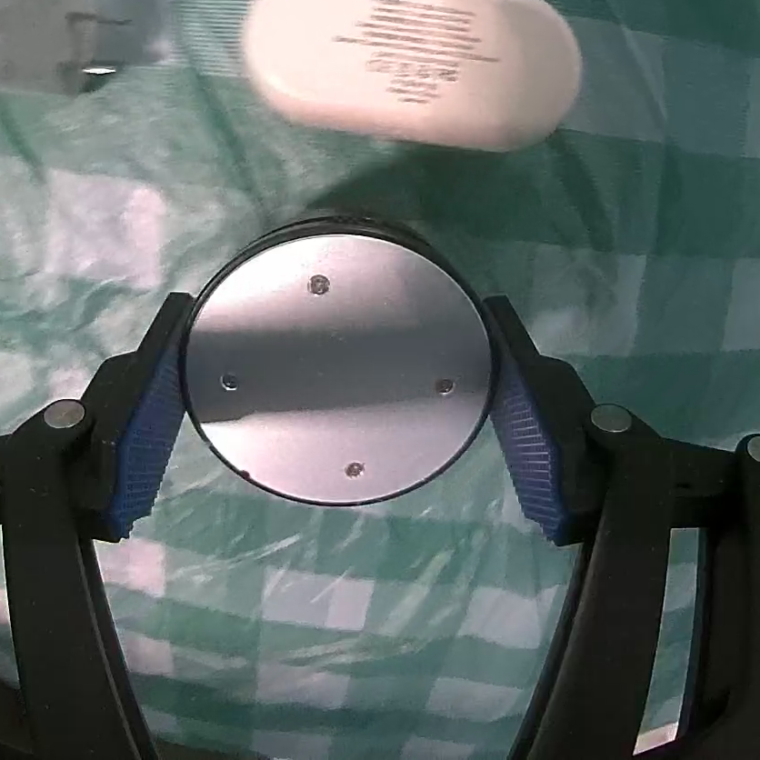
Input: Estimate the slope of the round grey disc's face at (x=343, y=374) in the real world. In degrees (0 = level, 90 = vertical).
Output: 5°
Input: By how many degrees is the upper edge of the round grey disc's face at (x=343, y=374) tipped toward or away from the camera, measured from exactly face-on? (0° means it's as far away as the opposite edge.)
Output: Toward the camera by 20°
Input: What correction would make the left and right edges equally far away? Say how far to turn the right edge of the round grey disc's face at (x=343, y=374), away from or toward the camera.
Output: 0°
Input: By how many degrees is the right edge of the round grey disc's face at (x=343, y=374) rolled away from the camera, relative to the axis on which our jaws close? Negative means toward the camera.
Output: -1
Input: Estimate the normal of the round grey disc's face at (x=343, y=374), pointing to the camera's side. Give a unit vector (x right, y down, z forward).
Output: x=0.06, y=0.36, z=-0.93
